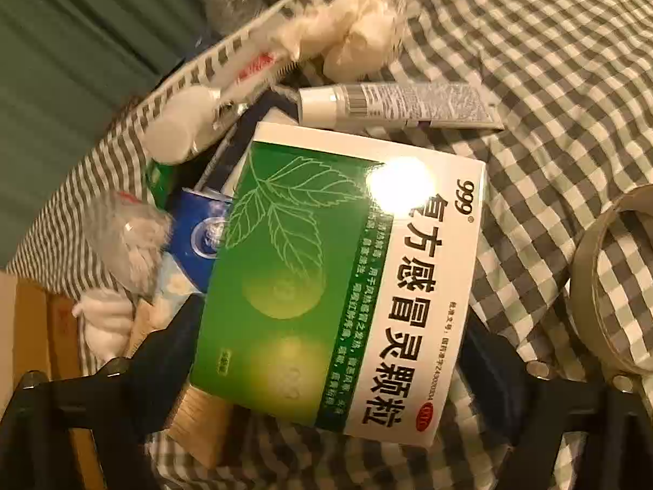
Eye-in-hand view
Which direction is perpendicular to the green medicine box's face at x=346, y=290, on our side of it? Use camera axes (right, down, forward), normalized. x=-0.12, y=-0.15, z=-0.98
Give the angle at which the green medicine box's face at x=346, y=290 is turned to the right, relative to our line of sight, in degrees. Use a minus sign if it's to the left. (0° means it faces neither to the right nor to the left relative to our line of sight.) -4
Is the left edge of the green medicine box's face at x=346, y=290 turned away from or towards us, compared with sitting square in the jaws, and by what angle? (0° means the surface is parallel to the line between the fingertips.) 7 degrees away
